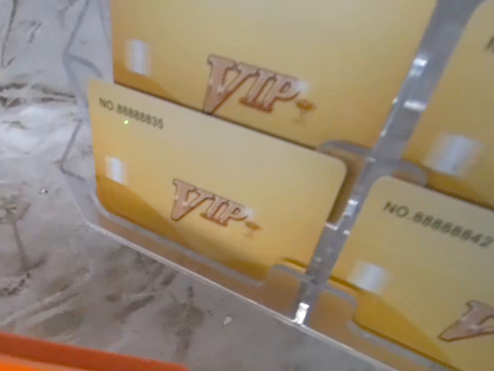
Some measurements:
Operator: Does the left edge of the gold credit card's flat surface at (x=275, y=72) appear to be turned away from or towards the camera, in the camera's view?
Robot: away
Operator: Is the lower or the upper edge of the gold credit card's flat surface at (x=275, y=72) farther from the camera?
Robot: lower
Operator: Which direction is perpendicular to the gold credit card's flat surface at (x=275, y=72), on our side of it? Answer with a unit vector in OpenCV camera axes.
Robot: (-0.41, 0.43, -0.80)
